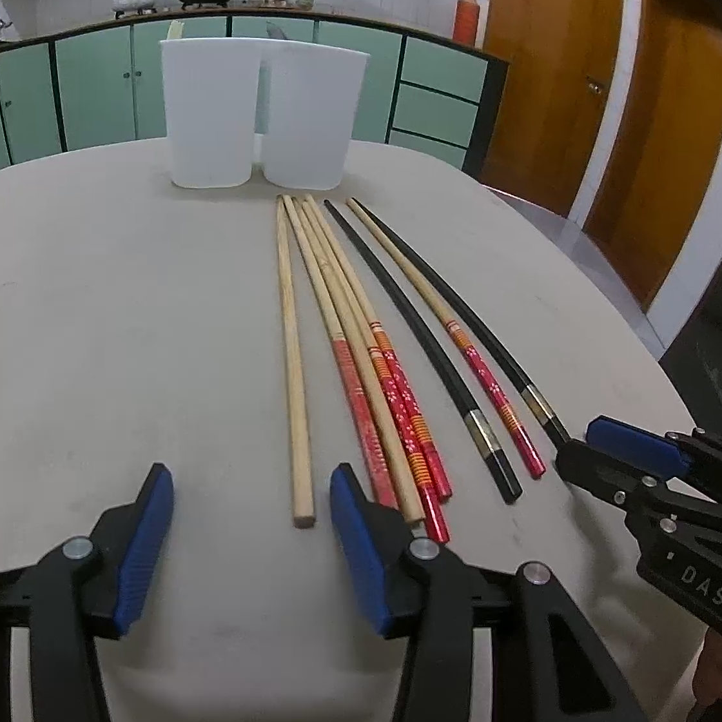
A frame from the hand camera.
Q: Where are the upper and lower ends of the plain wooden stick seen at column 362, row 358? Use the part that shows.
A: column 295, row 199 and column 415, row 522
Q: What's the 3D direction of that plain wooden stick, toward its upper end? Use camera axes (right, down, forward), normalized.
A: (-0.26, -0.72, 0.65)
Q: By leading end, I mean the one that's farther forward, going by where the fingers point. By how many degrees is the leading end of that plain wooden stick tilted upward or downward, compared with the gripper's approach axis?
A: 33 degrees up.
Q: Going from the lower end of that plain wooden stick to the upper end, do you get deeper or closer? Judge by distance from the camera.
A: Deeper.
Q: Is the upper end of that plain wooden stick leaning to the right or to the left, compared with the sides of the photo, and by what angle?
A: 20 degrees left.
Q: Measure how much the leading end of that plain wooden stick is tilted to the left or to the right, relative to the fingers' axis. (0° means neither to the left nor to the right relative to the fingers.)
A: 5 degrees left.
